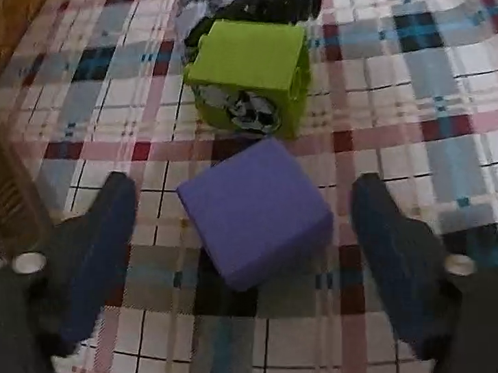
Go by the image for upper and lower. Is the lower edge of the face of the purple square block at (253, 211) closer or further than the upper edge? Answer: Closer
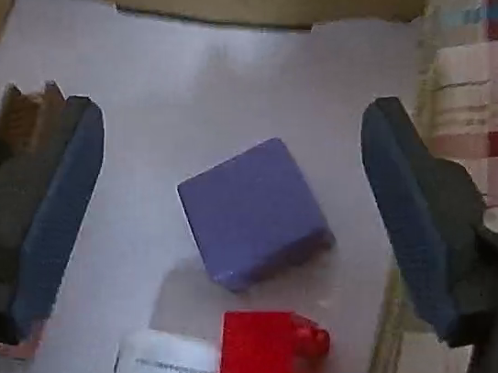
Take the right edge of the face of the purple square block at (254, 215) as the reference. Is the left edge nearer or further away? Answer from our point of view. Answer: Further away
